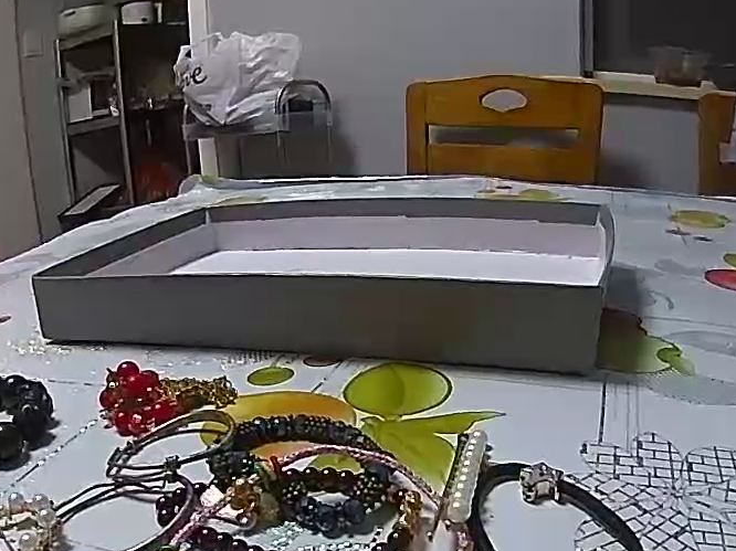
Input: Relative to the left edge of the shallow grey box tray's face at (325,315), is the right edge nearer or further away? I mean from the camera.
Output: nearer
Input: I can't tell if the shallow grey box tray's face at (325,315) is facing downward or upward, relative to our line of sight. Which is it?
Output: down
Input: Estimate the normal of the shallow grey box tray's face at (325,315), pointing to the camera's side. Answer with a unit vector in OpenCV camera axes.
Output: x=-0.33, y=0.33, z=-0.89
